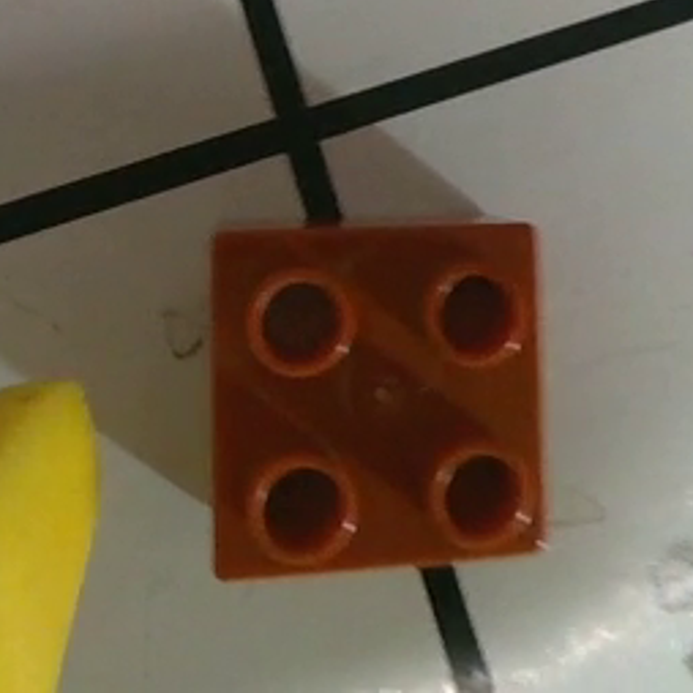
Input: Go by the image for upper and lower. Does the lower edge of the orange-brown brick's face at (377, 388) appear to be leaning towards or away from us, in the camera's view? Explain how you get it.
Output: Normal (right, down, forward): (0.10, 0.13, -0.99)
Result: Away from us.
